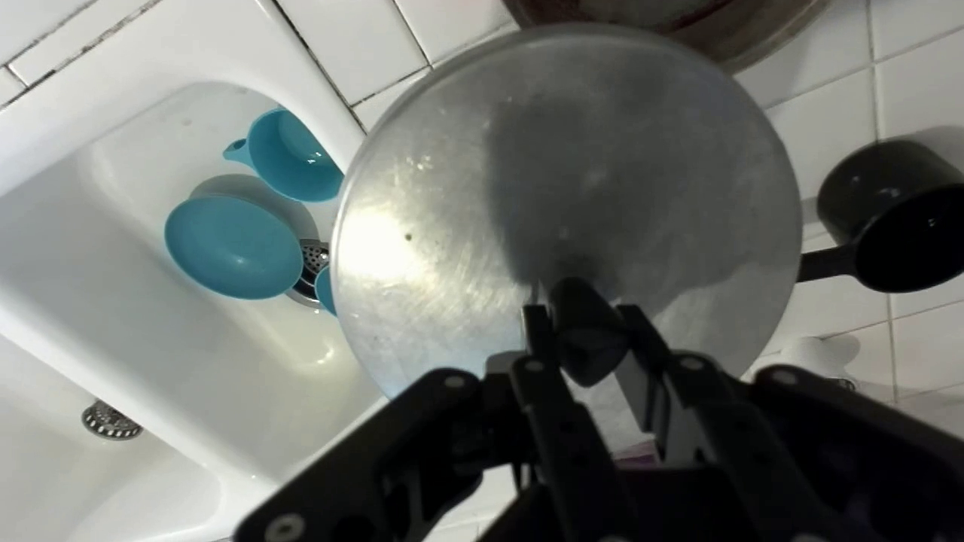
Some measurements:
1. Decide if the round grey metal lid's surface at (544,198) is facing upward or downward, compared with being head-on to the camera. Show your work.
Normal (right, down, forward): (0.01, 0.47, -0.88)
Result: Down
